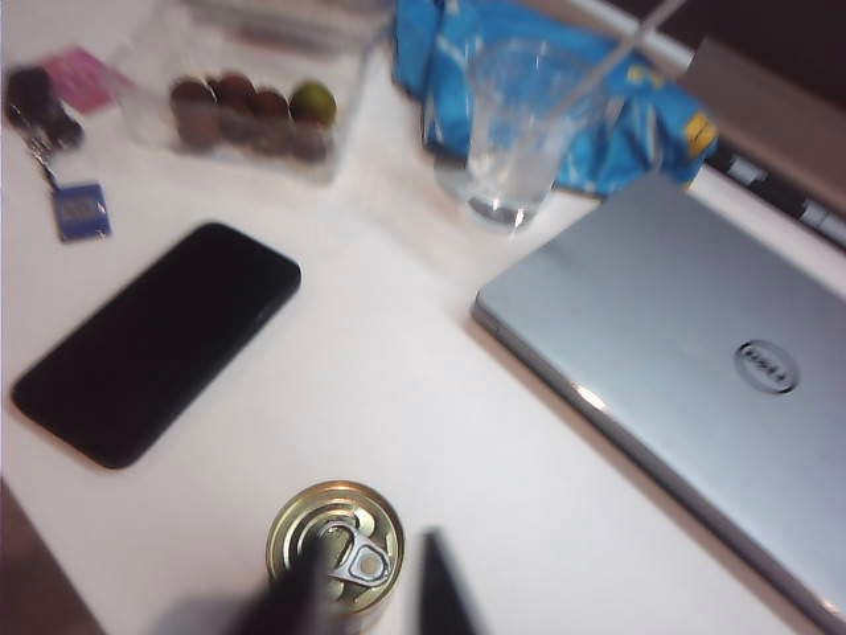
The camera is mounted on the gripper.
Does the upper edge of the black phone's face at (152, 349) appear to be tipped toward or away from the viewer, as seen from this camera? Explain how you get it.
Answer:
Normal (right, down, forward): [0.13, -0.58, -0.80]
Result: Away
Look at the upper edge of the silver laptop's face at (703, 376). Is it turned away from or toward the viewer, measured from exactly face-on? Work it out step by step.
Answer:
Normal (right, down, forward): [0.14, -0.59, -0.79]
Result: Away
